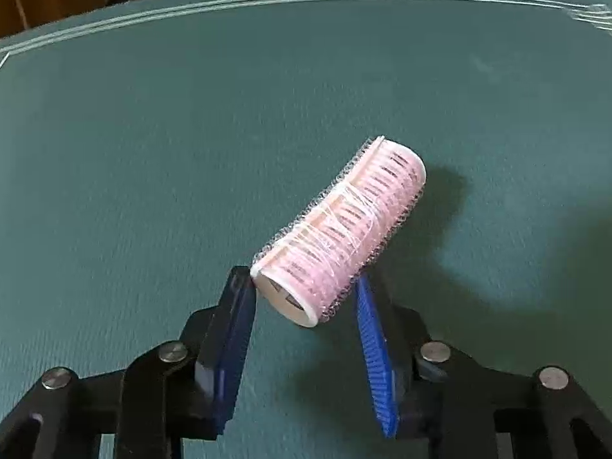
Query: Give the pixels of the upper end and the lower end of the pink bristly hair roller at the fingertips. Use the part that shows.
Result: (409, 148) and (277, 310)
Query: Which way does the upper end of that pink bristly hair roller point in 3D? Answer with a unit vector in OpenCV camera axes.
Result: [0.58, -0.64, 0.50]
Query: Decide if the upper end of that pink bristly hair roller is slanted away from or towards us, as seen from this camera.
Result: Away from us
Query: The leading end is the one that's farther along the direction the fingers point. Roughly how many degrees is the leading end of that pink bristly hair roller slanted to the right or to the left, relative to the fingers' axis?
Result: 39° to the right
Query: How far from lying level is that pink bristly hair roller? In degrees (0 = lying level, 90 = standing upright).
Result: 5°
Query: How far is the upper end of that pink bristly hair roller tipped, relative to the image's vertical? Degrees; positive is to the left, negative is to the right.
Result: -39
